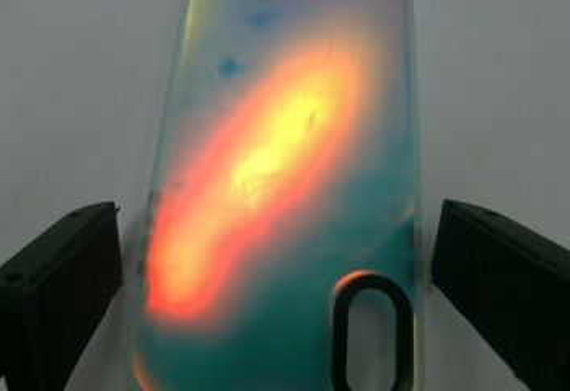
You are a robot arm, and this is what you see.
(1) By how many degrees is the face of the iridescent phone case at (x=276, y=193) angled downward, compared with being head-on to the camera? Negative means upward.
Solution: -15
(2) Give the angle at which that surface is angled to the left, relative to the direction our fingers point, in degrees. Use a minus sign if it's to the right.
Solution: 3
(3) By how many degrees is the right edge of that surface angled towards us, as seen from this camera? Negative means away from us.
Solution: -4
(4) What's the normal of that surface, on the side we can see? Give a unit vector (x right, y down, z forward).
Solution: (0.09, -0.25, -0.96)
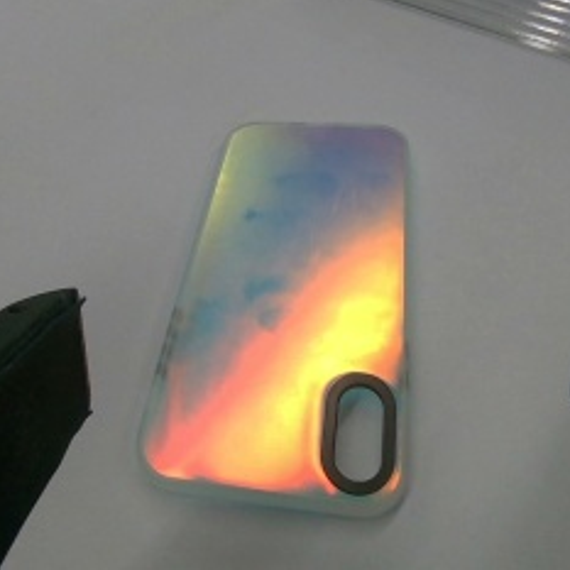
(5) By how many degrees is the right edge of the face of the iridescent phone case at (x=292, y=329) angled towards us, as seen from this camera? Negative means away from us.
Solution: 5
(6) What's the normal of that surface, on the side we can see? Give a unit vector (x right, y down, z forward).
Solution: (-0.09, -0.56, -0.82)
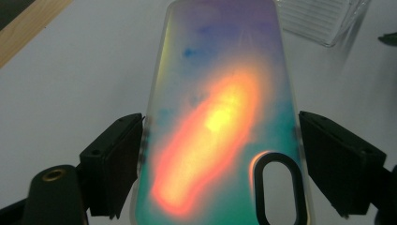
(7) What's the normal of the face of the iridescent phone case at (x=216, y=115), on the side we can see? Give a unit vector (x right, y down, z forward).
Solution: (-0.08, -0.44, -0.89)
